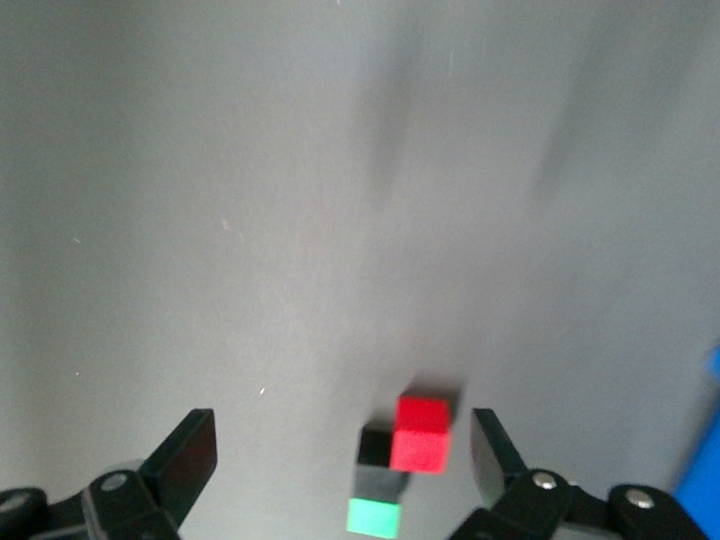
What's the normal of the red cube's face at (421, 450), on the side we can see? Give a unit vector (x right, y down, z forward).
[-0.08, 0.26, -0.96]
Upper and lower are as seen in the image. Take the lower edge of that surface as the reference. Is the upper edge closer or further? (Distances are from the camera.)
Closer
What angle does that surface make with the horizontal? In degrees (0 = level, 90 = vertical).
7 deg
